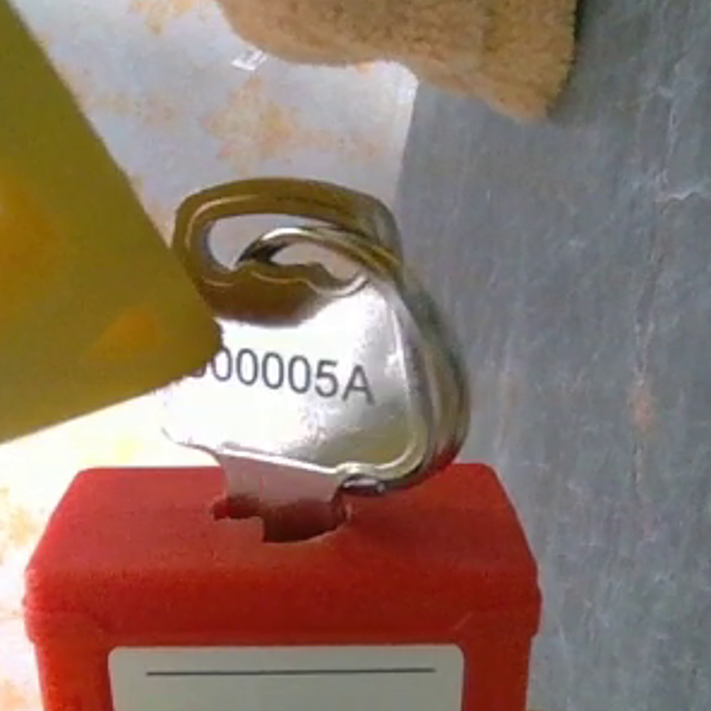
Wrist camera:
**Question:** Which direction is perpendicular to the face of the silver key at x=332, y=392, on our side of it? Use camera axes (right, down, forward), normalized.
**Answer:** x=-0.12, y=0.19, z=-0.97

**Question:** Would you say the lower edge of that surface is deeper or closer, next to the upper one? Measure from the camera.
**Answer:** deeper

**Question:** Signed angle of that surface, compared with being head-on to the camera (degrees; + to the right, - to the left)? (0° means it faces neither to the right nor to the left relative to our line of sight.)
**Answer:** -9

